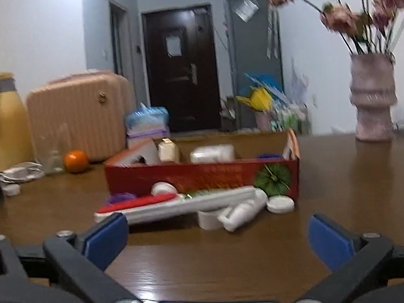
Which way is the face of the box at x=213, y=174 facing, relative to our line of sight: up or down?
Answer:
Down
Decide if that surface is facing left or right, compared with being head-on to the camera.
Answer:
Left
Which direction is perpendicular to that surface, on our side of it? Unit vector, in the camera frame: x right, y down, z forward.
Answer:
x=-0.23, y=0.26, z=-0.94
